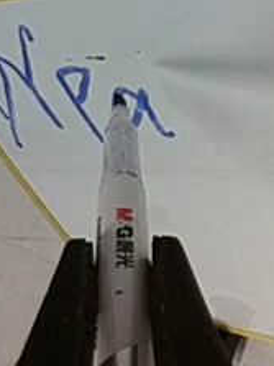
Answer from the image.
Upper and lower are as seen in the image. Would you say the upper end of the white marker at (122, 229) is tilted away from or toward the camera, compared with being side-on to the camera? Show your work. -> Ends: upper (120, 94); lower (123, 365)
Axis, lower to upper (right, down, forward): x=-0.03, y=-0.60, z=0.80
Result: away from the camera
